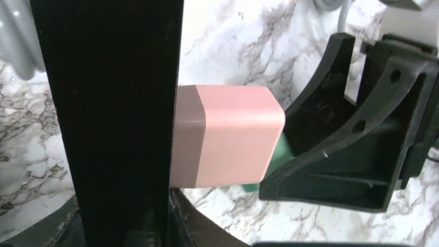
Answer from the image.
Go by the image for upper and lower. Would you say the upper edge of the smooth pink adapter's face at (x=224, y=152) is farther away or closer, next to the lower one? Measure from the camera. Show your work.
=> Normal (right, down, forward): [0.27, 0.60, -0.75]
Result: Closer
